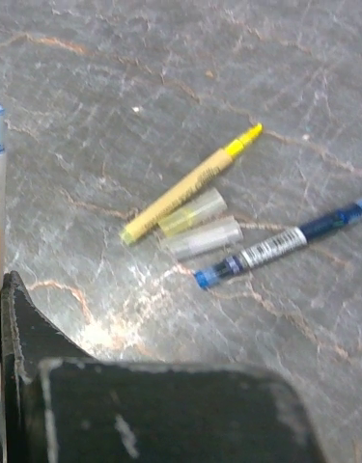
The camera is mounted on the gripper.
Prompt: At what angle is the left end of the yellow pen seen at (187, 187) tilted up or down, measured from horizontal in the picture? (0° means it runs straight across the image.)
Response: down by 39°

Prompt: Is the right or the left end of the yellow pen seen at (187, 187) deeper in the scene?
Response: right

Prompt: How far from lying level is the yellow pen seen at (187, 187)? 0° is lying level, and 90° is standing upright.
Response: 1°

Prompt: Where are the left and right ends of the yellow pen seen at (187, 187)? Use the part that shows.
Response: (122, 239) and (262, 126)

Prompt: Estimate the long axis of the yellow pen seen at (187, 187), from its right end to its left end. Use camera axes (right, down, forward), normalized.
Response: x=-0.75, y=0.64, z=-0.13

